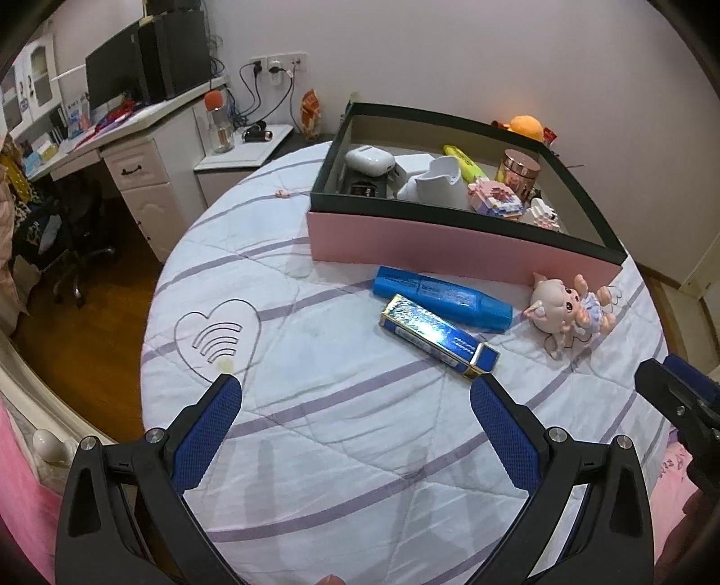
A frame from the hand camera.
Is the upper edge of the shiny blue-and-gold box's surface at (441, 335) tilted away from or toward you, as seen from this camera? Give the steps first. Normal (right, down, forward): [0.02, -0.53, -0.85]
Result: Away from me.
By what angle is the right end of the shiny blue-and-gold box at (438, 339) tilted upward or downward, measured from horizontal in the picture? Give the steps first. Ends: right (490, 373); left (386, 304)
Result: 33° downward.
